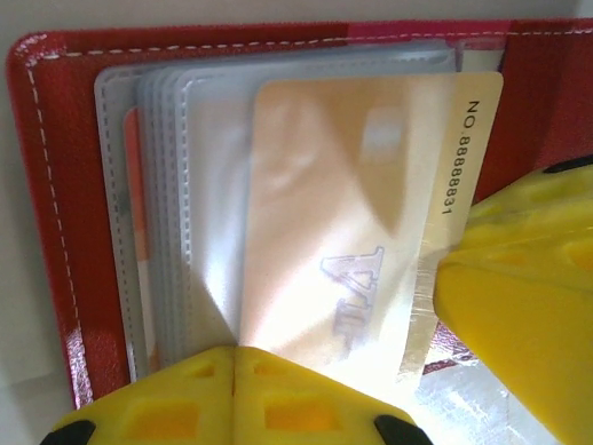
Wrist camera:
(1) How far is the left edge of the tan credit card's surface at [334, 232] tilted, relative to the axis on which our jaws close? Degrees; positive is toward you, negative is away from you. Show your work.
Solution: Normal (right, down, forward): [0.52, 0.42, -0.75]
Line between the fingertips: [0.99, -0.02, 0.14]
Result: 24
